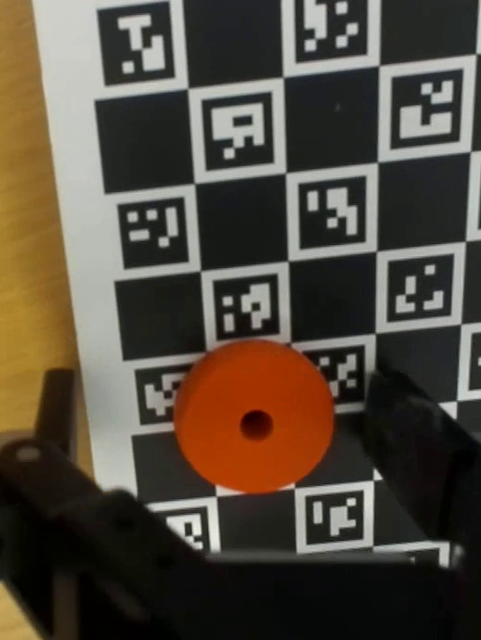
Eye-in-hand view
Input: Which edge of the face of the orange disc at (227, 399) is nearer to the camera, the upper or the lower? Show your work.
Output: Normal (right, down, forward): (0.17, 0.28, -0.94)
Result: The upper edge.
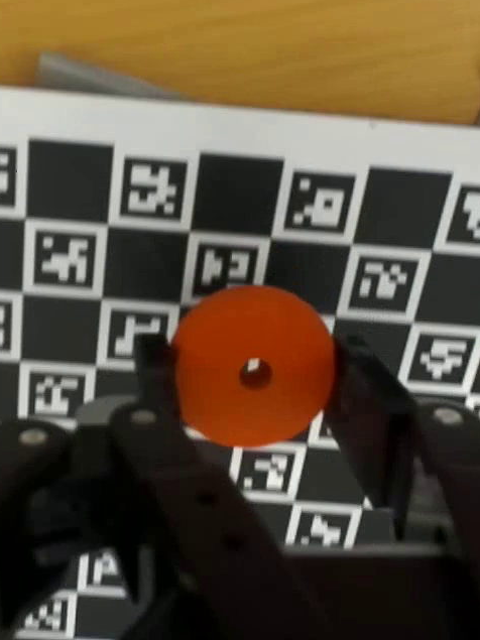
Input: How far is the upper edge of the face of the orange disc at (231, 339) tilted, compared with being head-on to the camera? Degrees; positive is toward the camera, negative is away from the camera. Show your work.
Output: Normal (right, down, forward): (0.24, 0.24, -0.94)
Result: 16
